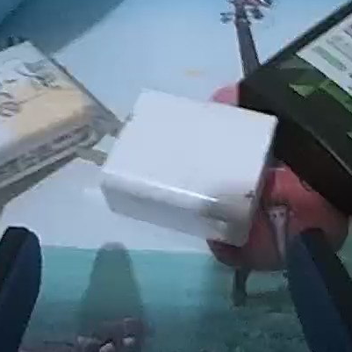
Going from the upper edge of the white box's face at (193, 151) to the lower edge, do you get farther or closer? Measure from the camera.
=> closer
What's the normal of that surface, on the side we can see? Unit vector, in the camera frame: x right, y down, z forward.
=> x=-0.11, y=-0.49, z=-0.86
